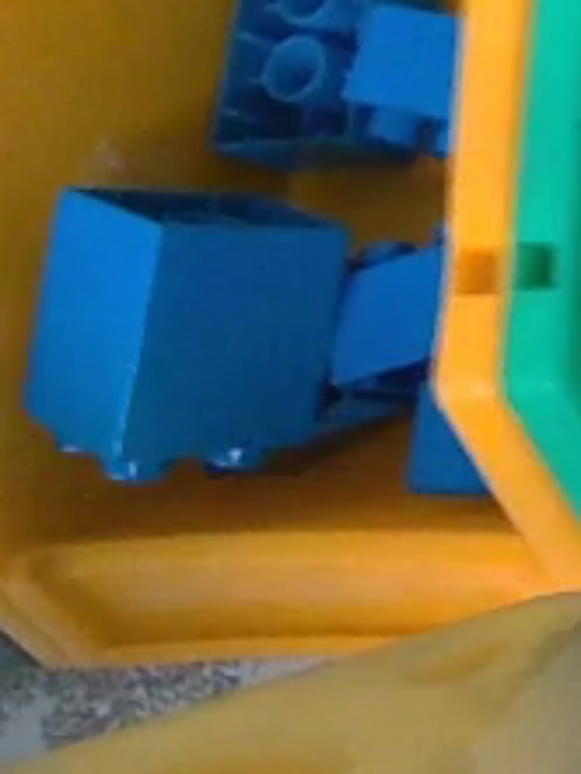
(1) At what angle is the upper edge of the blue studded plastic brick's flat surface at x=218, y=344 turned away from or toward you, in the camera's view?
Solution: 16° toward
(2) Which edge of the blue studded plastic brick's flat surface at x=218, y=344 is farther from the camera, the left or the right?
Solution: right
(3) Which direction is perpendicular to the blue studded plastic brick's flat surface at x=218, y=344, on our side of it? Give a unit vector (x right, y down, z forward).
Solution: x=0.48, y=0.26, z=-0.84
